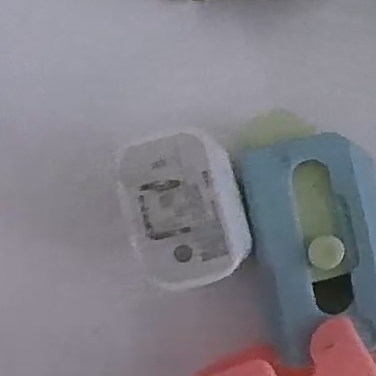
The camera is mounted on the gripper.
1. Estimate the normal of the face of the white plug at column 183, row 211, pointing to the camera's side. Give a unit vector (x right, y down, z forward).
[-0.22, 0.01, -0.98]
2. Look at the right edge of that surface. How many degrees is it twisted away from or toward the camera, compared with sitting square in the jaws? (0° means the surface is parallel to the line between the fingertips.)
15 degrees toward
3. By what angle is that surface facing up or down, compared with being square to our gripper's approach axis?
42 degrees up
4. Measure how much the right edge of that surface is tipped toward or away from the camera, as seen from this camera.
13 degrees toward
